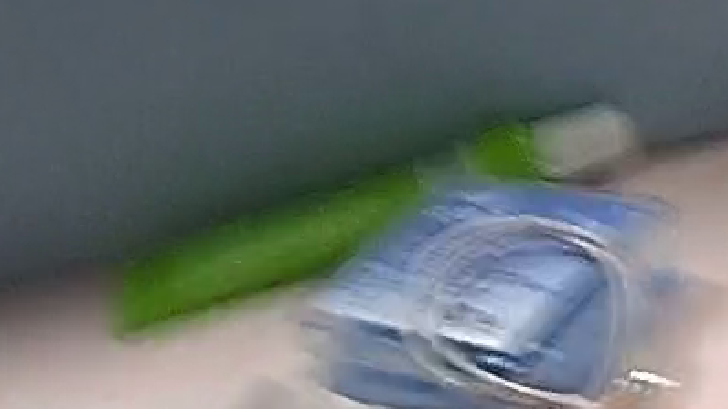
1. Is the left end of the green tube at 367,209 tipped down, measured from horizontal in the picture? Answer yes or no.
yes
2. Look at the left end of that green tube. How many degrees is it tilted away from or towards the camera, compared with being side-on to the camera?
6 degrees away
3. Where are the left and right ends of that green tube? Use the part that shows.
111,312 and 627,109
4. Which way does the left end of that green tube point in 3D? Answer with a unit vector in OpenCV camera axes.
[-0.93, 0.36, 0.10]
